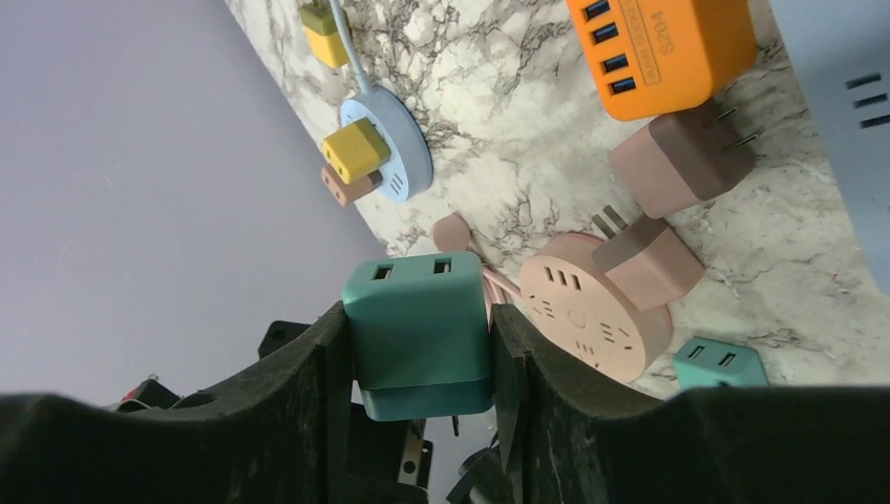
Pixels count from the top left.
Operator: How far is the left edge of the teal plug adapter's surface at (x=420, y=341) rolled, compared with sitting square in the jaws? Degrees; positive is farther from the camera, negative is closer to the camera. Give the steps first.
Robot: Normal (right, down, forward): [0.00, 0.25, -0.97]
Line between the fingertips: [1.00, -0.01, 0.00]
Result: 1
